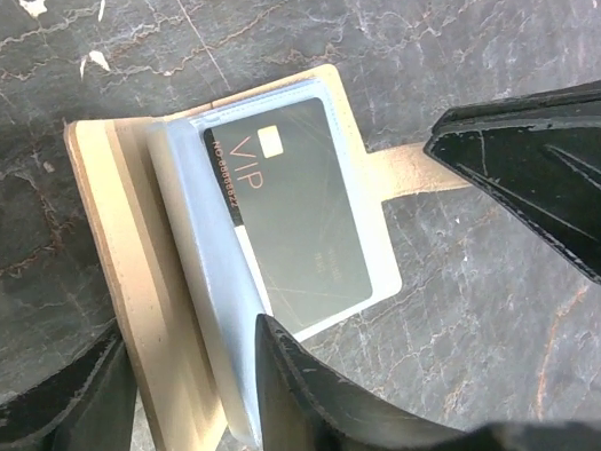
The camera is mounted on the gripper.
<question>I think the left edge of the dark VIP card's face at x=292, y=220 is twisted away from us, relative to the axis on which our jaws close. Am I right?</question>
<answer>Nope</answer>
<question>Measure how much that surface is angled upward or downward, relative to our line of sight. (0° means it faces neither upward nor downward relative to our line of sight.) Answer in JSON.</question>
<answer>{"direction": "up", "degrees": 3}</answer>
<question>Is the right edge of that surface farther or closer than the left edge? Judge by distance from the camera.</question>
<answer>Farther</answer>
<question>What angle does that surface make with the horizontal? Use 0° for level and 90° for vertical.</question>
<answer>11°</answer>
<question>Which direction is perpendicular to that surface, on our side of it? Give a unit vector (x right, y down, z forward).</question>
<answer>(0.55, -0.03, -0.84)</answer>
